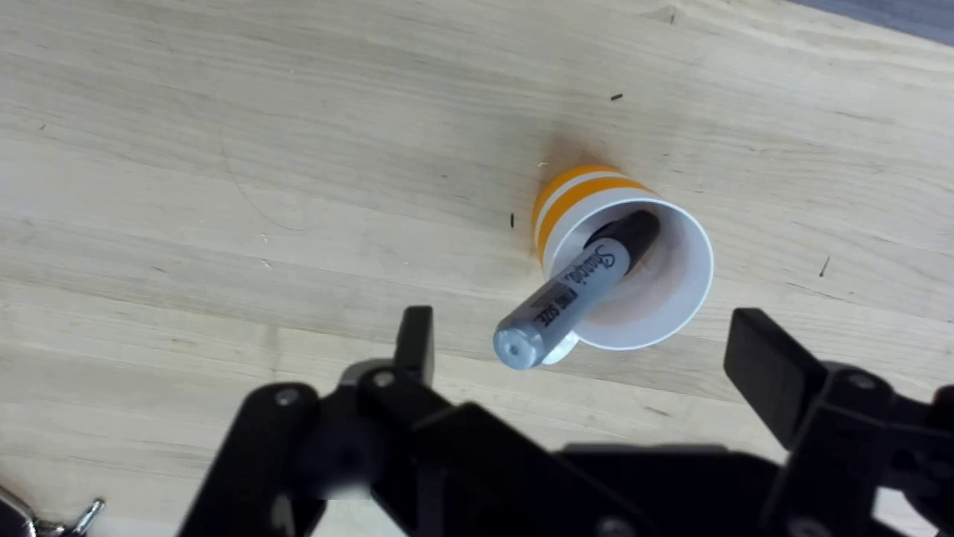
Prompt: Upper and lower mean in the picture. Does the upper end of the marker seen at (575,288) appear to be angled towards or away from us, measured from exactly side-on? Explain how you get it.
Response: Ends: upper (649,211); lower (504,363)
Axis, lower to upper (right, down, forward): (0.55, -0.40, 0.74)
Result: away from us

